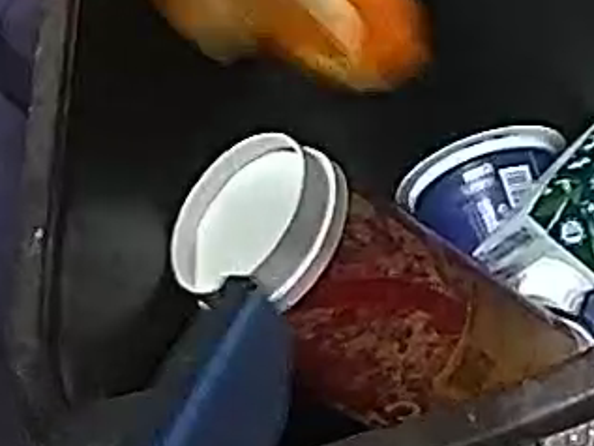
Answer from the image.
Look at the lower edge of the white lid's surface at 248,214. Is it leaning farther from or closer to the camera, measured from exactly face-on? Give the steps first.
Normal (right, down, forward): x=-0.55, y=-0.46, z=-0.70
Result: Closer to the camera

